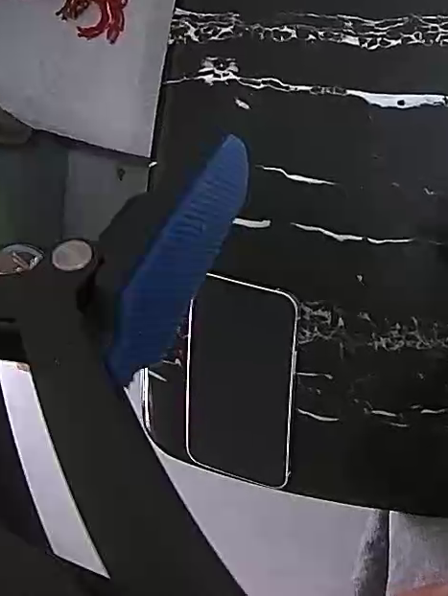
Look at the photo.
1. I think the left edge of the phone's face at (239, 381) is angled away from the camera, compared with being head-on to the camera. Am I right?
Yes.
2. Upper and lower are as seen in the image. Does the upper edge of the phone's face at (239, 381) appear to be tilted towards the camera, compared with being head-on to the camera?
Yes.
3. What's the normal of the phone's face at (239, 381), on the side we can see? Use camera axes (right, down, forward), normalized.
[-0.44, 0.17, -0.88]
